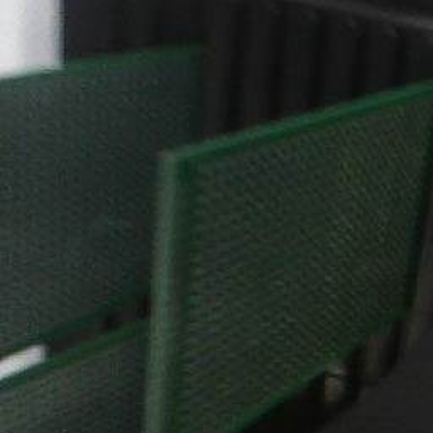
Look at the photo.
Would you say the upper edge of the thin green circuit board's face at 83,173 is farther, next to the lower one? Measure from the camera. no
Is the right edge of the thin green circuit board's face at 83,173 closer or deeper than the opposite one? deeper
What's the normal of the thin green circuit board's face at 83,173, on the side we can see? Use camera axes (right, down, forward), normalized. [0.70, 0.29, -0.65]
